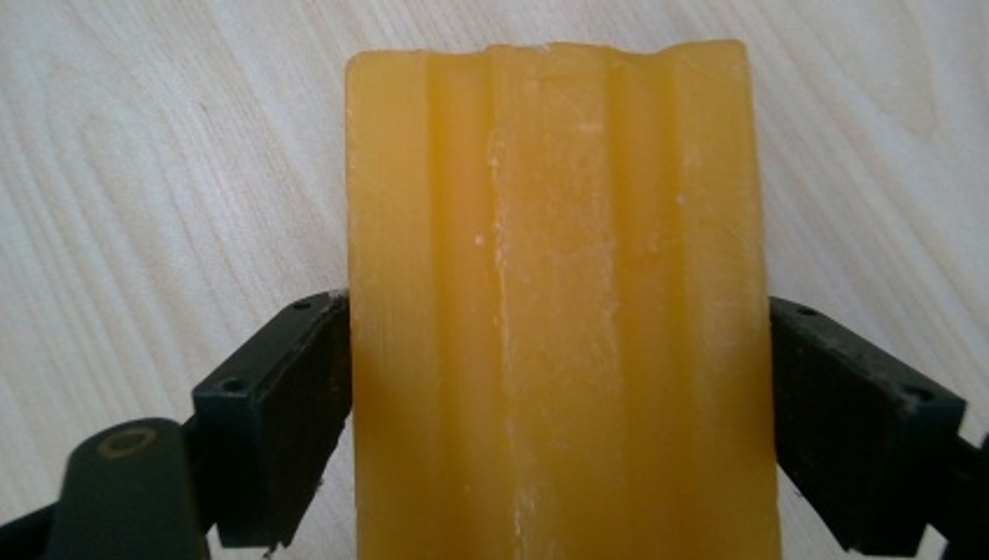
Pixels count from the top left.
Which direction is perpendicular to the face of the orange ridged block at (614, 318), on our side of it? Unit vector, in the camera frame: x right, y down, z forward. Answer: [0.08, -0.03, -1.00]
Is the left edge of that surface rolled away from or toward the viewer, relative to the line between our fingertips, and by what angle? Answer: toward by 4 degrees
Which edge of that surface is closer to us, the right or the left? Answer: left
